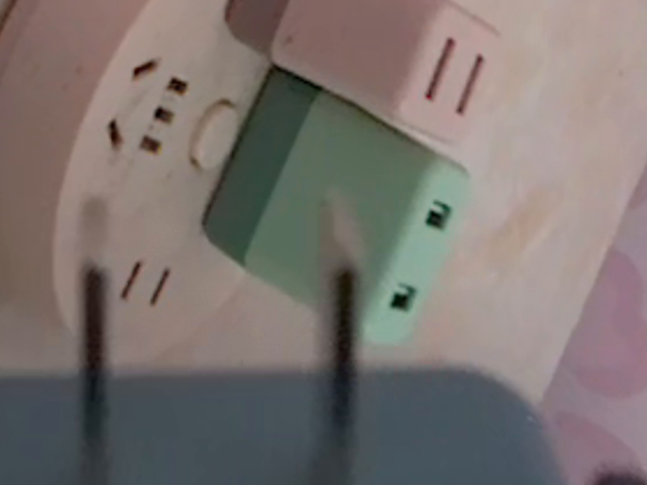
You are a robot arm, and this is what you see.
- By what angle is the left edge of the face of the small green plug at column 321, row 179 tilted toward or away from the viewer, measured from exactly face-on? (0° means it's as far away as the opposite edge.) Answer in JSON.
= {"direction": "away", "degrees": 24}
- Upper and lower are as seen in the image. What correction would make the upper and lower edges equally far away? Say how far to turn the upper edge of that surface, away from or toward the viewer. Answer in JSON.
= {"turn": "toward", "degrees": 5}
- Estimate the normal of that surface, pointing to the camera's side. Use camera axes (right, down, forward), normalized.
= (-0.40, -0.04, -0.92)
